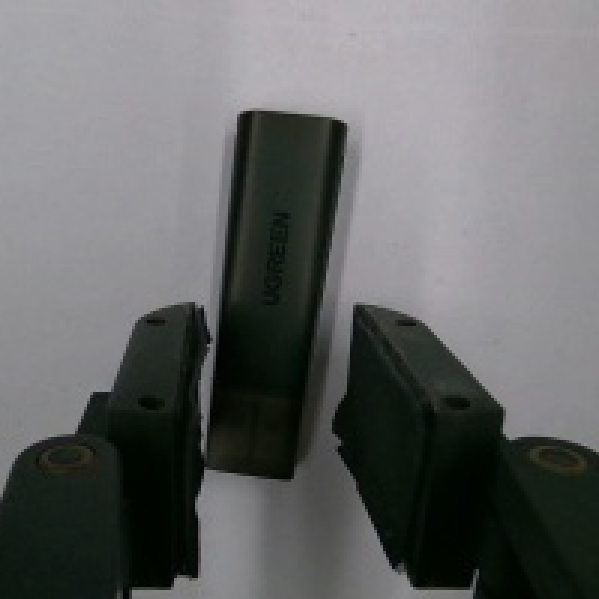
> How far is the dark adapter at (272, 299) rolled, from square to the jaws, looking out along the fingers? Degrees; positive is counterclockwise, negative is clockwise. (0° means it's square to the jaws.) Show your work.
Ends: upper (295, 113); lower (251, 476)
Axis, lower to upper (right, down, forward): (0.12, -0.99, -0.07)
Fingers: (-0.10, -0.21, 0.97)
Result: -6
